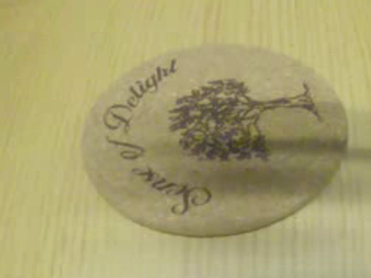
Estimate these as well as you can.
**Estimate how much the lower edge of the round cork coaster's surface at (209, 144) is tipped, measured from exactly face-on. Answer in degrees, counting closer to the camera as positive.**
32

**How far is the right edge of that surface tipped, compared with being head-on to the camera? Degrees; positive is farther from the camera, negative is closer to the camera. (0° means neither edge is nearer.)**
-6

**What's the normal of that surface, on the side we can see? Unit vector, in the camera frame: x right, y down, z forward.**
(-0.14, -0.53, -0.83)

